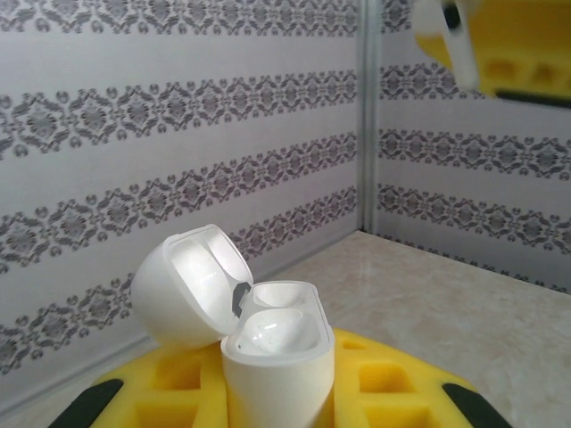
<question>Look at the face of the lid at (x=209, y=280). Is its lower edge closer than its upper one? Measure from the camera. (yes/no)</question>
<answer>Yes.</answer>
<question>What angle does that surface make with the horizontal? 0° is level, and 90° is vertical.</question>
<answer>60 deg.</answer>
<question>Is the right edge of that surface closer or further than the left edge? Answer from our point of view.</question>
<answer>Further.</answer>
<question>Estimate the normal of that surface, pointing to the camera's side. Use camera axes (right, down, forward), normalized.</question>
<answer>[0.82, -0.56, -0.14]</answer>
